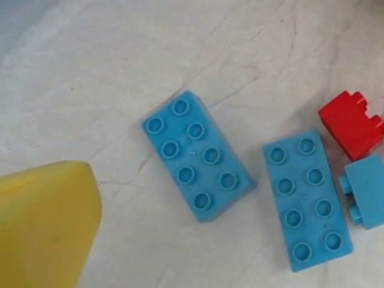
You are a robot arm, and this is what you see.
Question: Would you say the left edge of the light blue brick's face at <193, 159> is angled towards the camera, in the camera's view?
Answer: no

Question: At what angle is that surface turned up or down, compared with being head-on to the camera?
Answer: 5° up

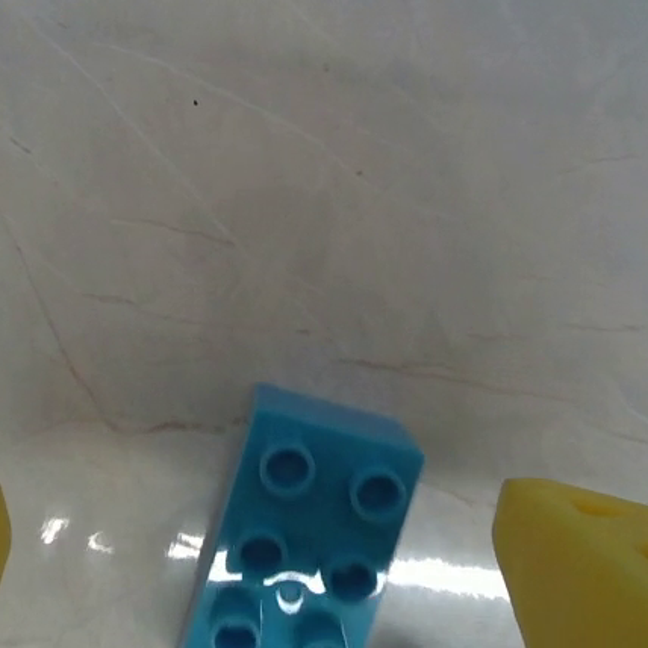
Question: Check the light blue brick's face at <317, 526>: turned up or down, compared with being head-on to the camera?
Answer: down

